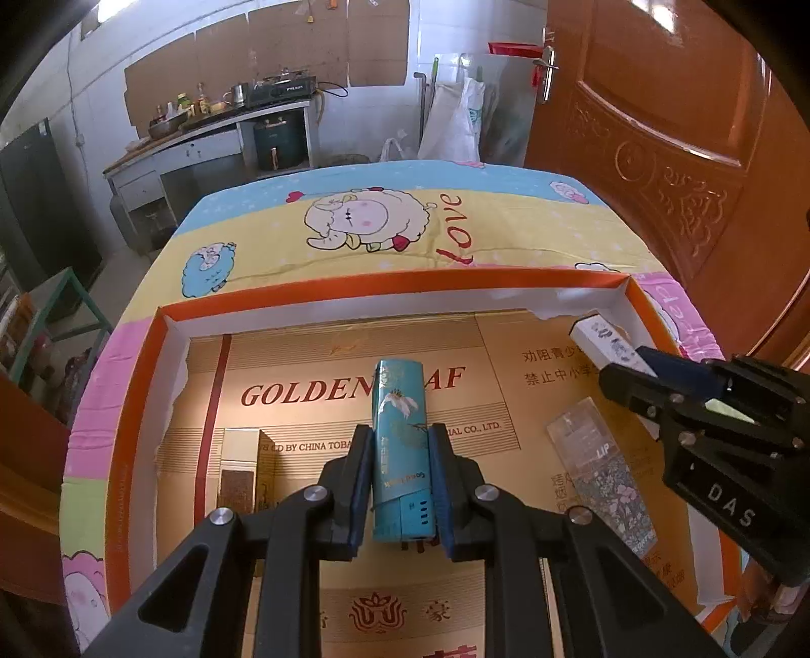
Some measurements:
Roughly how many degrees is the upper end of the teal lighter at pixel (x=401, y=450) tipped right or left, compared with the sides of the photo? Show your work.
Ends: upper (x=399, y=359); lower (x=403, y=541)
Result: 2° left.

